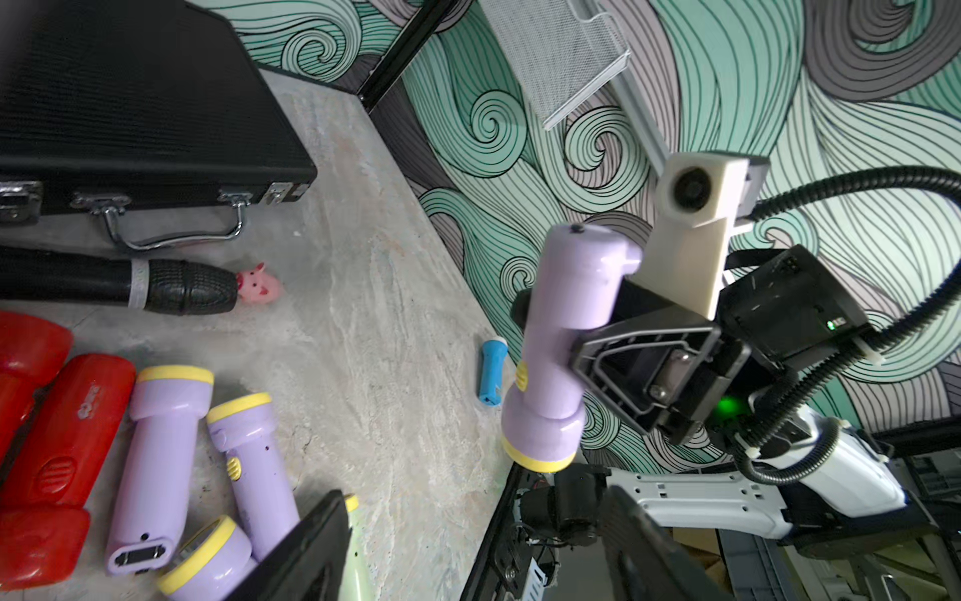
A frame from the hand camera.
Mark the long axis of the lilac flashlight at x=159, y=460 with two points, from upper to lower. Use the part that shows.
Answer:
x=177, y=365 and x=138, y=572
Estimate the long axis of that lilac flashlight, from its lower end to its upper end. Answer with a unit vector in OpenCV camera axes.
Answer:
x=-0.15, y=-0.91, z=0.40
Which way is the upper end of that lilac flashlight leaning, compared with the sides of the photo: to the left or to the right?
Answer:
Right
